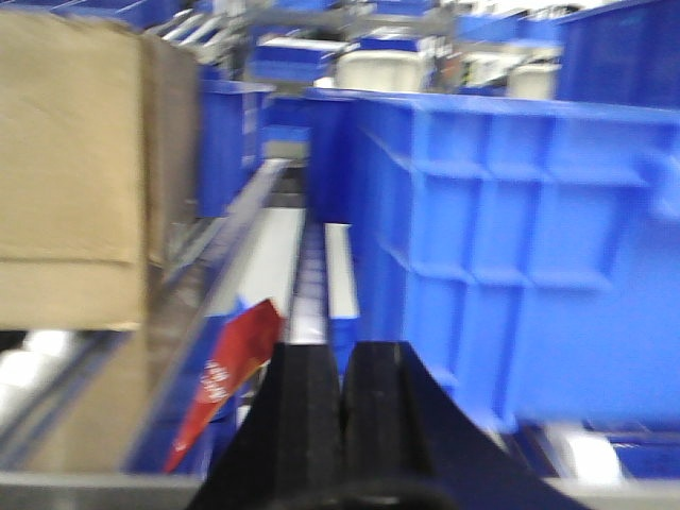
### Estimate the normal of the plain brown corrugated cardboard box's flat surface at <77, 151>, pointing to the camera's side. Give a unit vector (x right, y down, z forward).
x=0.18, y=0.30, z=-0.94

